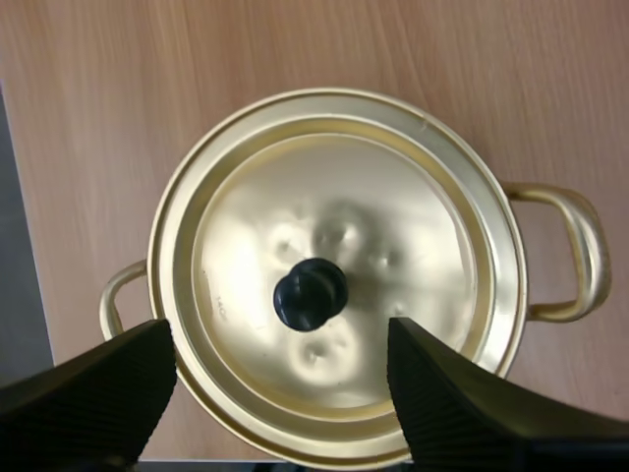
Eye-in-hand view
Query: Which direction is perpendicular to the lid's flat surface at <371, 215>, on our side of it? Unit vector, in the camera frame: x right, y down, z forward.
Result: x=-0.27, y=0.04, z=-0.96
